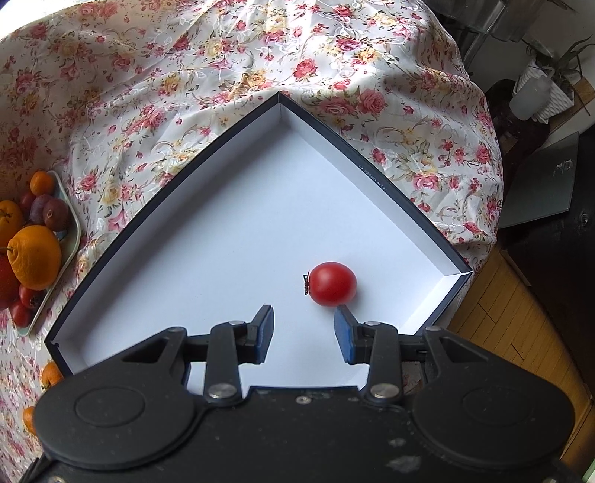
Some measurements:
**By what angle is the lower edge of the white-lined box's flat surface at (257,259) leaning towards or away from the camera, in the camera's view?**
towards by 7 degrees

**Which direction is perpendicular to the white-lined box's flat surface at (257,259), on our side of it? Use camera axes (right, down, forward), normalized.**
x=0.00, y=-0.19, z=-0.98

